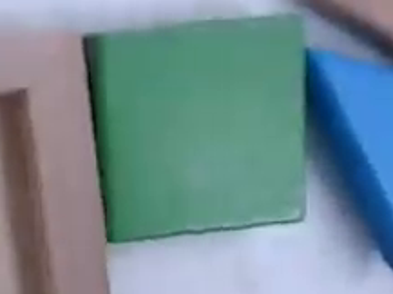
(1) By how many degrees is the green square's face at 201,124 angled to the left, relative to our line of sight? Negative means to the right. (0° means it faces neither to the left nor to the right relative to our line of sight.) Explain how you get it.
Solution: Normal (right, down, forward): [0.44, 0.20, -0.87]
Result: -27
